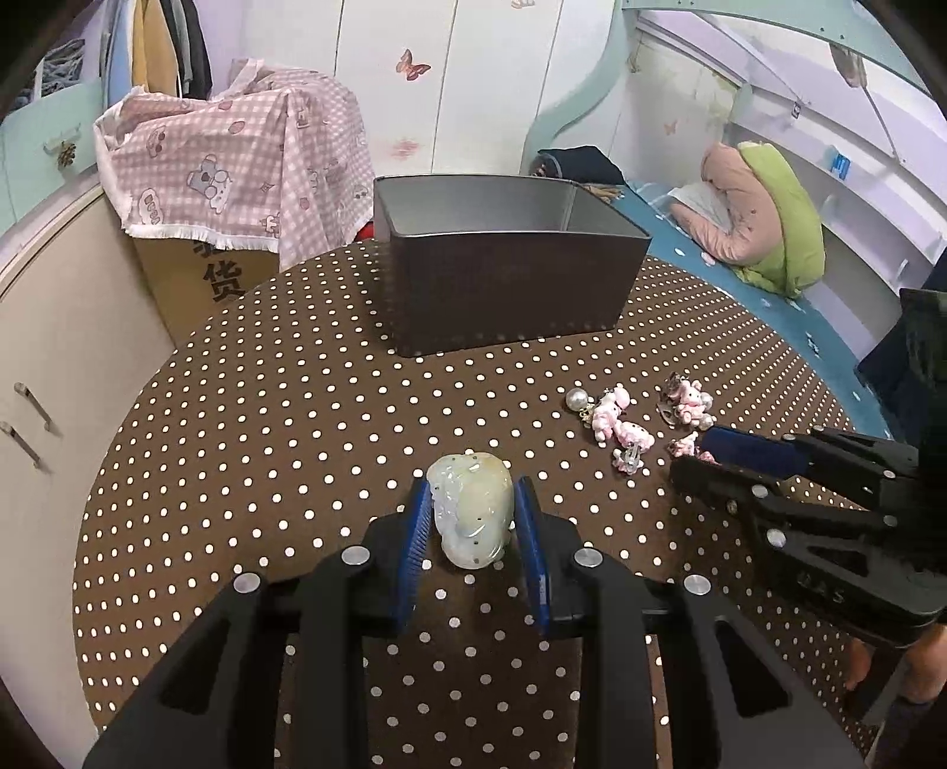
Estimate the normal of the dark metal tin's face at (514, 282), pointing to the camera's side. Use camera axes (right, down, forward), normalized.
[0.31, 0.74, -0.60]

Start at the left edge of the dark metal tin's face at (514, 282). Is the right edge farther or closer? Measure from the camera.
Farther.

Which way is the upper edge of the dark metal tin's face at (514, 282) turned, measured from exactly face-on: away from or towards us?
Towards us.

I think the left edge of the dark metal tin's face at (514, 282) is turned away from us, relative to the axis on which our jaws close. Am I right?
No.

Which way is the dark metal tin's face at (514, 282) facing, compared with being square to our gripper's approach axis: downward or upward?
Downward.

